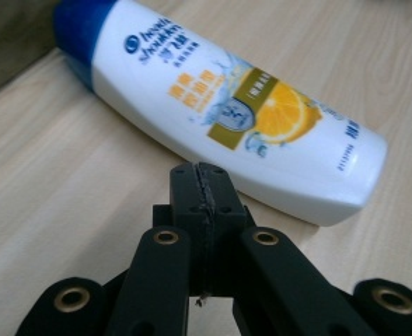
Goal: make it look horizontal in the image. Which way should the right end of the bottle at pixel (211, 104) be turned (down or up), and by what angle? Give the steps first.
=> Ends: right (365, 202); left (56, 7)
Result: Turn it up by 32°.
